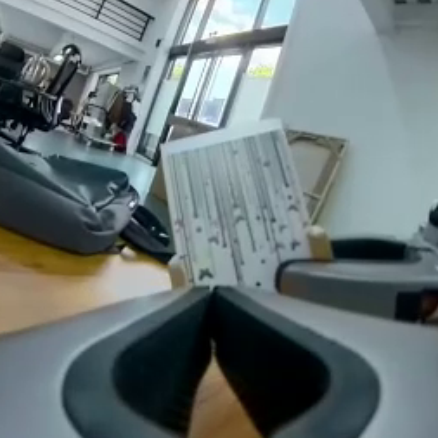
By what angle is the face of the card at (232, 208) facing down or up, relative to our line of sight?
up by 6 degrees

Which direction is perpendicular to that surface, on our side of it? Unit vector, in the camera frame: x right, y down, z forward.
x=-0.09, y=-0.07, z=-0.99

